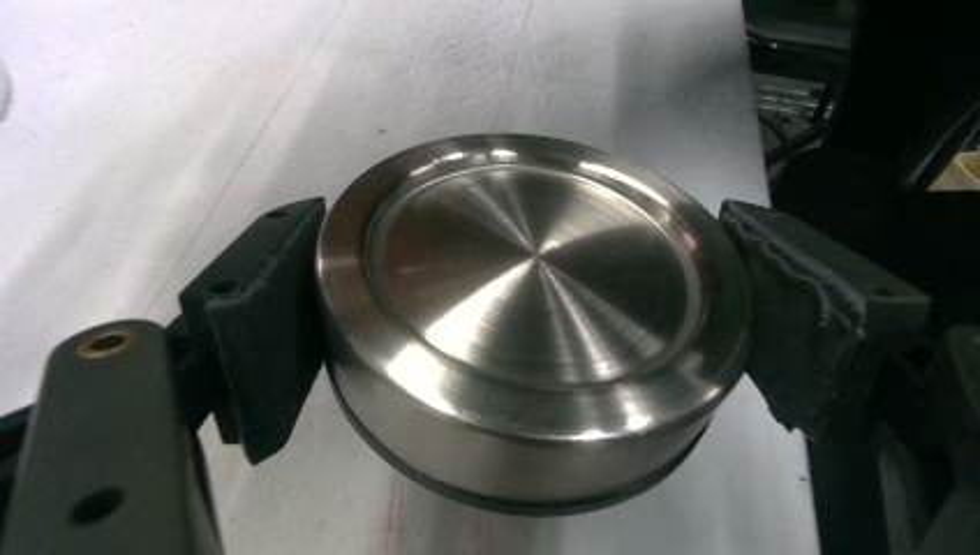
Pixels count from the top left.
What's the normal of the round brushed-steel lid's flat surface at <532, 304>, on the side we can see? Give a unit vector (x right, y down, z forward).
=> (0.07, -0.62, -0.78)
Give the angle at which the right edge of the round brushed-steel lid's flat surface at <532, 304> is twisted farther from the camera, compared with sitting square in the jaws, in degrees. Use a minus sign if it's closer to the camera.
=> 4
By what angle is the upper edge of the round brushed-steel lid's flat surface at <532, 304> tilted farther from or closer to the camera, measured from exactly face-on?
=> 36° farther.
